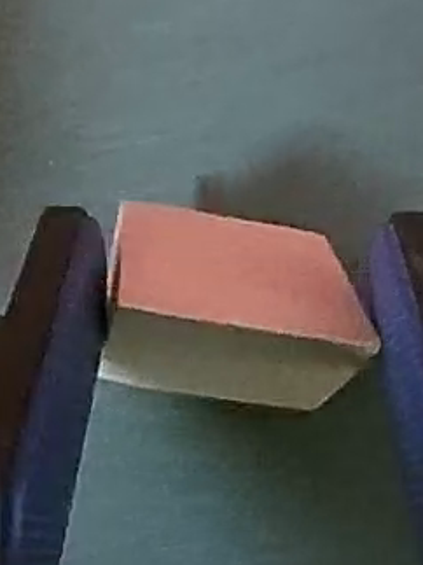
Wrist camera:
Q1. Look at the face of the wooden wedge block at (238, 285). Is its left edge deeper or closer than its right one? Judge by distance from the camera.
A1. closer

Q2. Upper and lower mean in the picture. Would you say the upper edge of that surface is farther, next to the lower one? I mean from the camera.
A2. yes

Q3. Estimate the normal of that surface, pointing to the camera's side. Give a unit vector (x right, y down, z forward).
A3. x=0.17, y=-0.69, z=-0.70

